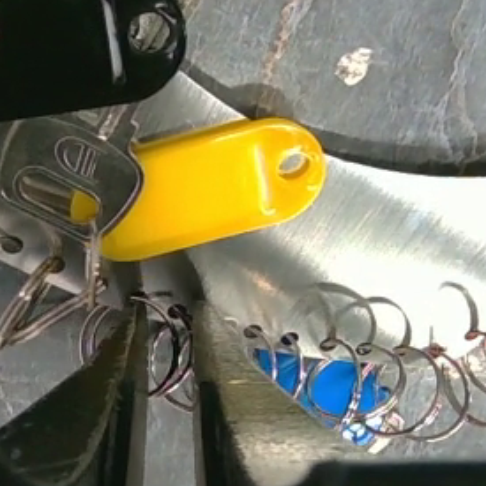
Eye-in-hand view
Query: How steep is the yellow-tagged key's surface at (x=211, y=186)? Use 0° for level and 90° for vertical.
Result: 9 degrees.
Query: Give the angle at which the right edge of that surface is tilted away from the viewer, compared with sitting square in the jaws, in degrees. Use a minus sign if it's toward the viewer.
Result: 11
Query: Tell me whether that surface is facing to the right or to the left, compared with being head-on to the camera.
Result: Right.
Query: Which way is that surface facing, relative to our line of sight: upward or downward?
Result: Down.
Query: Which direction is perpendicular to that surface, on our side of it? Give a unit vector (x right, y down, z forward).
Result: [0.28, 0.42, -0.86]
